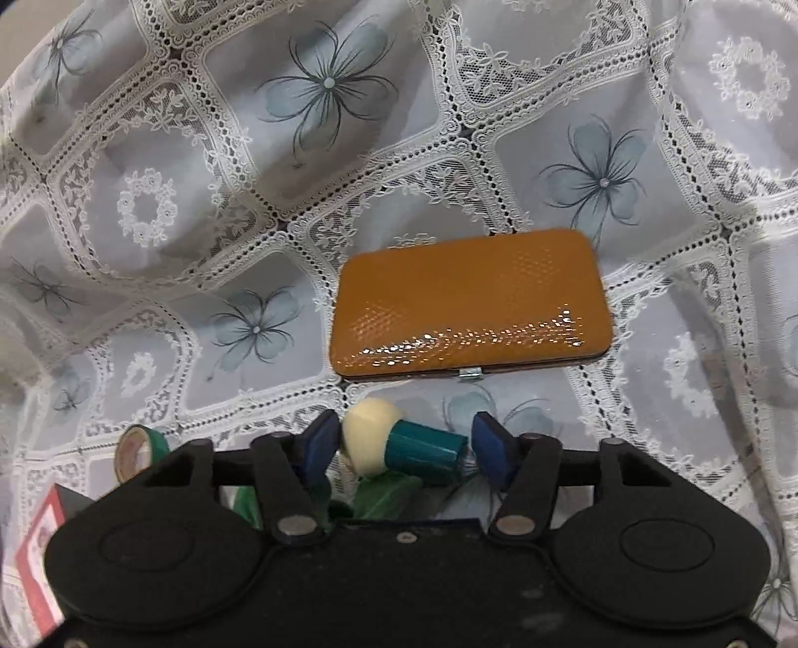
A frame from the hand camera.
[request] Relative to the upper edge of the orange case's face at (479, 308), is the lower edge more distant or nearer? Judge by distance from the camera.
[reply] nearer
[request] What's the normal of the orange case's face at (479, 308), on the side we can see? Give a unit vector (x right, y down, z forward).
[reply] [-0.28, -0.42, -0.86]
